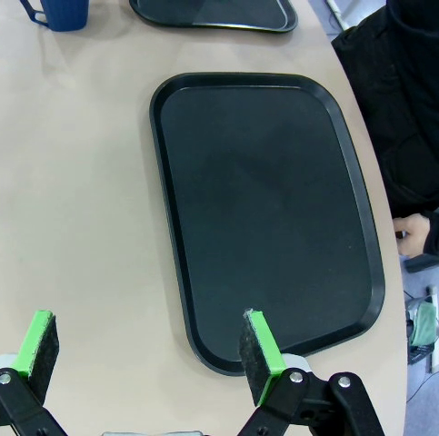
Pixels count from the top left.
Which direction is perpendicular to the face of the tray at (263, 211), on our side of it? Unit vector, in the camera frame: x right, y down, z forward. (0.29, -0.21, -0.93)
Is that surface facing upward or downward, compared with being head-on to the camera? Up.
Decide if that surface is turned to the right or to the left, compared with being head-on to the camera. Right.
